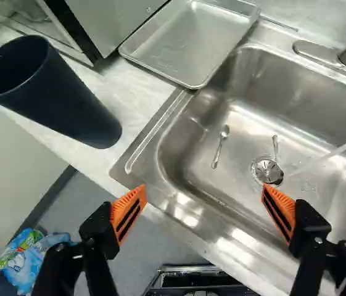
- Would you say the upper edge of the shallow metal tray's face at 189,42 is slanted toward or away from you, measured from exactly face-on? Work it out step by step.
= Normal (right, down, forward): (-0.20, -0.37, -0.91)
Result: Away
